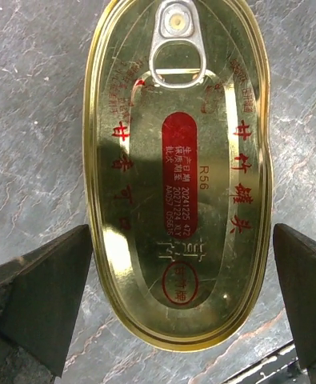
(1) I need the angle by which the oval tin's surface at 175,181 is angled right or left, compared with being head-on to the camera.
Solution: 4° left.
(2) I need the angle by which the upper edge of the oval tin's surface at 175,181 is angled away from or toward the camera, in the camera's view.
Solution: 6° toward the camera.
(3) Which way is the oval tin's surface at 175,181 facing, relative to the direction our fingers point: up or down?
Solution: Up.
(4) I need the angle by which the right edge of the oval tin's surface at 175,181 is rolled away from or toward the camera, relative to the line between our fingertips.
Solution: 2° toward the camera.
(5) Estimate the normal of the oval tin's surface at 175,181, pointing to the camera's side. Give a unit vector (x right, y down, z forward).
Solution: (-0.12, 0.14, -0.98)
